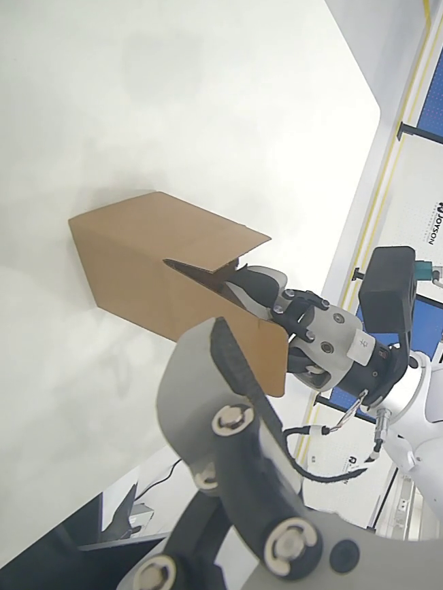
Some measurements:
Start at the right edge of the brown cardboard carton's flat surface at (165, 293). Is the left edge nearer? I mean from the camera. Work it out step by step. Normal (right, down, forward): [-0.59, 0.52, -0.62]
Result: nope
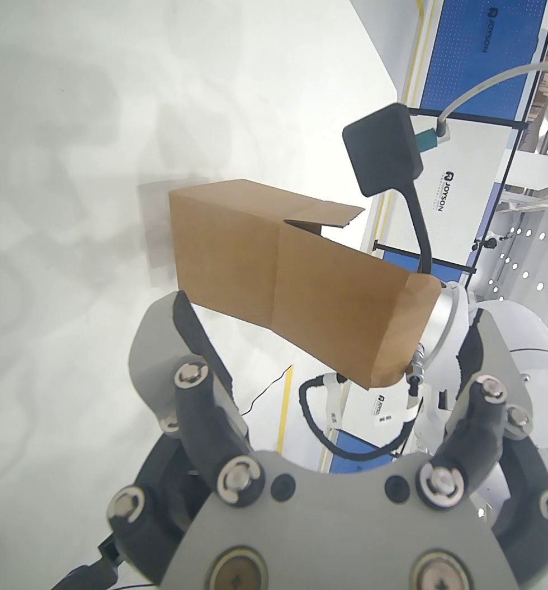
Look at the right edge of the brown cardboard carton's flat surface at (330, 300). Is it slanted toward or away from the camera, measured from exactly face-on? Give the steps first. Normal (right, down, forward): [-0.68, 0.31, -0.67]
Result: toward the camera
